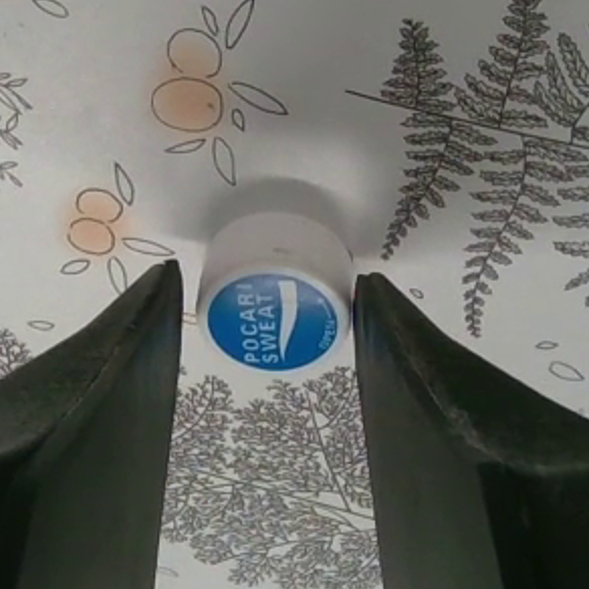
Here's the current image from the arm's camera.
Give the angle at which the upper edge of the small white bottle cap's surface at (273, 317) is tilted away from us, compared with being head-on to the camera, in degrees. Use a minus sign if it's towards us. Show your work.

Normal (right, down, forward): (0.00, 0.48, -0.87)
Result: -31

